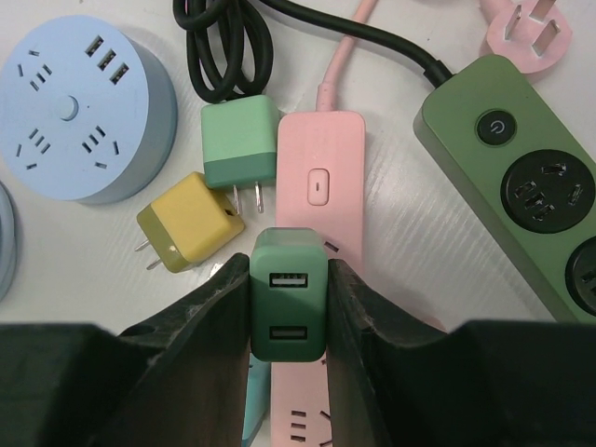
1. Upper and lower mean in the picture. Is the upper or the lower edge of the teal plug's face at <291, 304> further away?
the lower edge
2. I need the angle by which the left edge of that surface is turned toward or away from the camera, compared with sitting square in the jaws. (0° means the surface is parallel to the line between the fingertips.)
2° toward the camera
